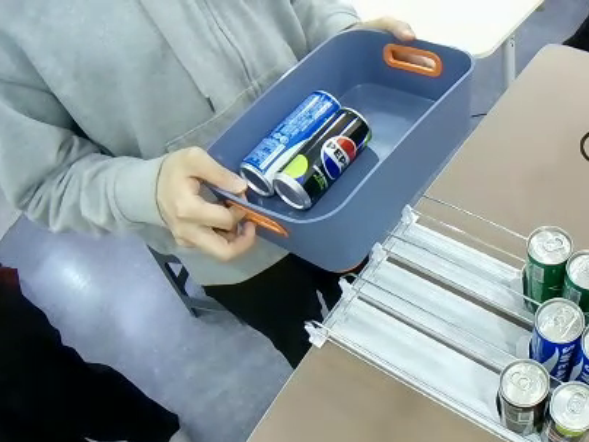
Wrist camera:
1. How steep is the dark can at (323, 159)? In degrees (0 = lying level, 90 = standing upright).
1°.
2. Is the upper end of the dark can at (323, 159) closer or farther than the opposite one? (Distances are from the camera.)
Farther.
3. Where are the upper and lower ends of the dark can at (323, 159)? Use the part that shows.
(362, 117) and (286, 202)
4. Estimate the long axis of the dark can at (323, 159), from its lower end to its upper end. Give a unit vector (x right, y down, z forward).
(0.59, -0.72, 0.36)
